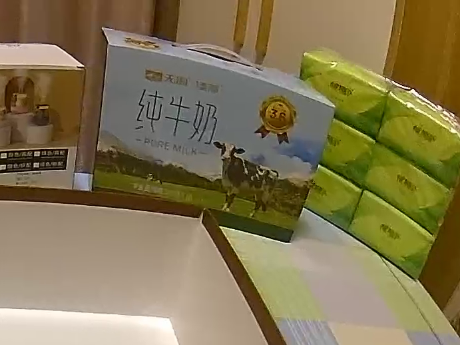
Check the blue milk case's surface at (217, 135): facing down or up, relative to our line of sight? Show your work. Normal (right, down, forward): [0.24, 0.39, -0.89]
Result: Down.
